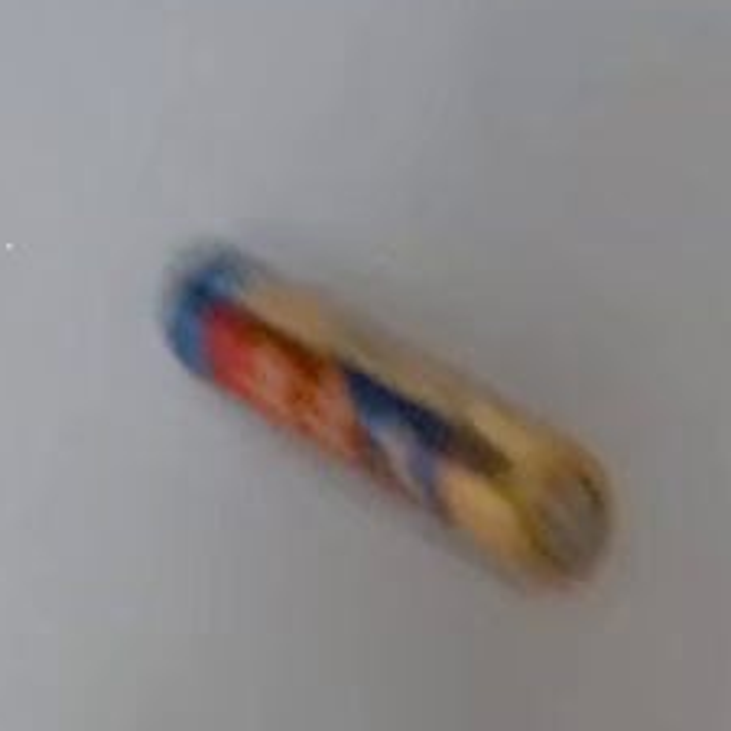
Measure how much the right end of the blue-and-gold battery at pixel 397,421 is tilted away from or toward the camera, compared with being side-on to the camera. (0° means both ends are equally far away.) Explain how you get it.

Ends: right 605,549; left 170,282
Axis, left to right (right, down, forward): x=0.64, y=0.32, z=-0.70
Result: 44 deg toward

